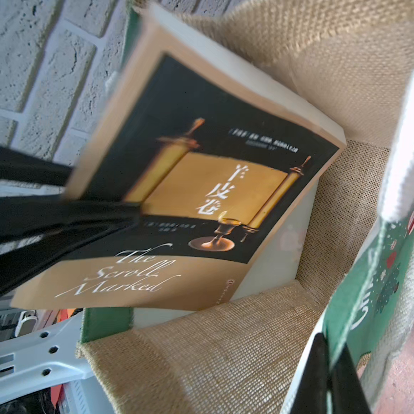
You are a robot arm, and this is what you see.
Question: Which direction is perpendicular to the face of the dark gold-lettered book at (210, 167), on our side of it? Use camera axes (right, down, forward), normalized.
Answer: (0.21, 0.75, -0.63)

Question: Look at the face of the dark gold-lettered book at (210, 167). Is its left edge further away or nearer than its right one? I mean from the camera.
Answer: nearer

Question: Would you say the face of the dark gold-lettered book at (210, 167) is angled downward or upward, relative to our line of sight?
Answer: down

